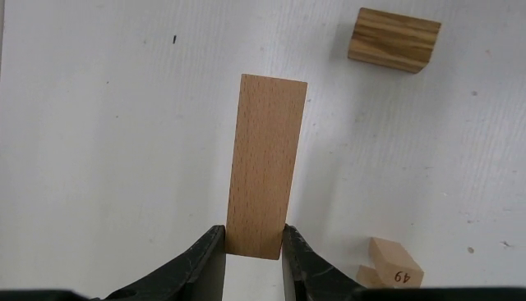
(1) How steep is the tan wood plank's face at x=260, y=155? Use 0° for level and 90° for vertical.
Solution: 12 degrees.
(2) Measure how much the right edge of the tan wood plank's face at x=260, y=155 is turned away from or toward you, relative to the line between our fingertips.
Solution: 4 degrees toward.
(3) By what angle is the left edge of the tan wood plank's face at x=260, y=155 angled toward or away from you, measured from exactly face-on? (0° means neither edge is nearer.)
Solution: 5 degrees away.
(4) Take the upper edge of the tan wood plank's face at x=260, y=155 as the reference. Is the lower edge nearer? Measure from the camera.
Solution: No.
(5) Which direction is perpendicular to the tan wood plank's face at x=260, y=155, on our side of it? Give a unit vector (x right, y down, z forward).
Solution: [-0.07, 0.13, -0.99]
